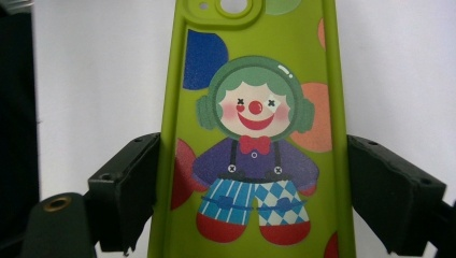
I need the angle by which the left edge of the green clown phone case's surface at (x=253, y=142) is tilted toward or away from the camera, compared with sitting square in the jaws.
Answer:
0°
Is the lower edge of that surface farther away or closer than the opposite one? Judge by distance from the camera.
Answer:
Closer
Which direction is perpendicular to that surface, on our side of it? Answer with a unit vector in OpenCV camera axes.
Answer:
[0.00, -0.25, -0.97]
